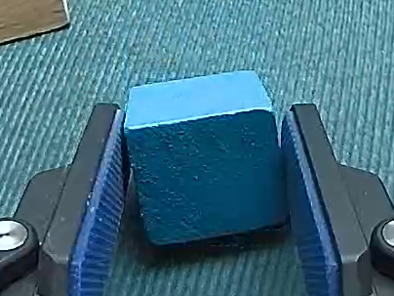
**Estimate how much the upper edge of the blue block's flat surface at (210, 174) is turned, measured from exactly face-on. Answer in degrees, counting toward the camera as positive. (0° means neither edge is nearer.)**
28

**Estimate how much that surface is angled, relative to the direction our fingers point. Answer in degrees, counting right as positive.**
6

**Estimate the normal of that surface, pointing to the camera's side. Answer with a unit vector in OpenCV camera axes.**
(0.09, 0.42, -0.90)

